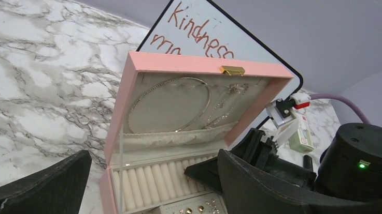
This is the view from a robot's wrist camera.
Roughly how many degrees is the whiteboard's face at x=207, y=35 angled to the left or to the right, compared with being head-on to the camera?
4° to the left
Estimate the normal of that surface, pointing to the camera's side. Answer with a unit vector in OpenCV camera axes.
(-0.13, 0.17, -0.98)
